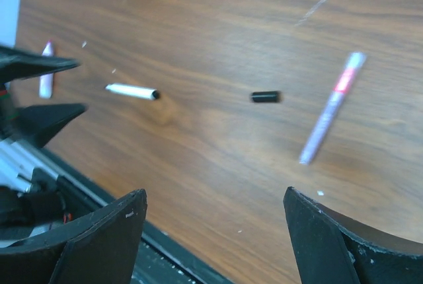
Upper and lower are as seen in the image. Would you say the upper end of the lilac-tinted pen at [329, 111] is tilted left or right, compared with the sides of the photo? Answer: right
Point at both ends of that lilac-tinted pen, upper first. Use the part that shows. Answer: [359, 51] and [302, 164]
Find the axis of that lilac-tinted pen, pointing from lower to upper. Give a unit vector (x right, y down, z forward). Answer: [0.36, -0.91, -0.21]
